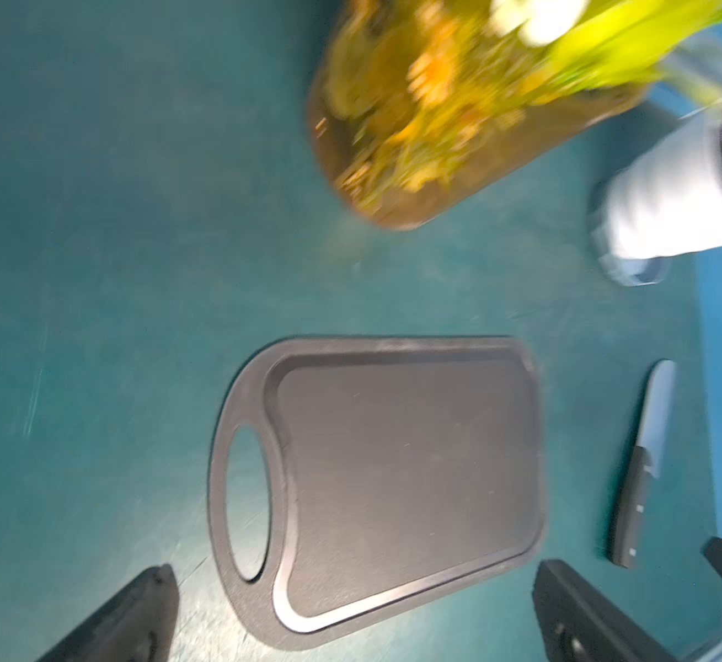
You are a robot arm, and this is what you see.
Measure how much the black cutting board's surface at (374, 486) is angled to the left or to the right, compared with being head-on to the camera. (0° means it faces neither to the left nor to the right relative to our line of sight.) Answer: 29 degrees right
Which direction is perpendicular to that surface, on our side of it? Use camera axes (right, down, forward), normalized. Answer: [0.45, -0.09, -0.89]
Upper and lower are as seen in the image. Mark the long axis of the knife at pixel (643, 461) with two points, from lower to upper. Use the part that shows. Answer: (616, 564) and (670, 360)
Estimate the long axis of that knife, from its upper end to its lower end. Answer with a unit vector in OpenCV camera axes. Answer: [-0.53, 0.74, -0.41]
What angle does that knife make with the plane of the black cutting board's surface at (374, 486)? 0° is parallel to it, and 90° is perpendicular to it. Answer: 4 degrees
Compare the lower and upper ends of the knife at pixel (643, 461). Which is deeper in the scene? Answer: upper
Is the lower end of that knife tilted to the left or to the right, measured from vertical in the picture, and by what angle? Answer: 15 degrees left
